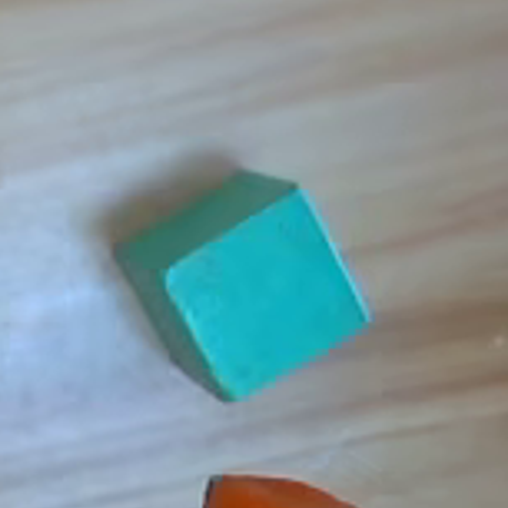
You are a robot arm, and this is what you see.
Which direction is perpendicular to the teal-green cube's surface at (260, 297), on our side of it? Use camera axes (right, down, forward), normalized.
[0.32, 0.13, -0.94]
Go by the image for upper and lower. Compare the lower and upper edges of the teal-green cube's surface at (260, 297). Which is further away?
lower
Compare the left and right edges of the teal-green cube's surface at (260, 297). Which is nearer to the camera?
left
